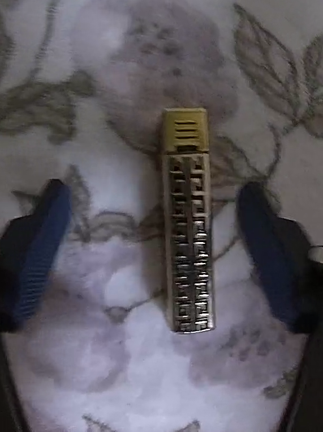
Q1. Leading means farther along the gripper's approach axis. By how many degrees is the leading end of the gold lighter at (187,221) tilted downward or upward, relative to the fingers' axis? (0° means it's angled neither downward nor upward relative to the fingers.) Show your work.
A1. Ends: upper (181,107); lower (189,334)
Axis, lower to upper (right, down, forward): x=-0.04, y=-1.00, z=-0.09
Fingers: x=-0.04, y=-0.58, z=0.81
Result: 60° upward

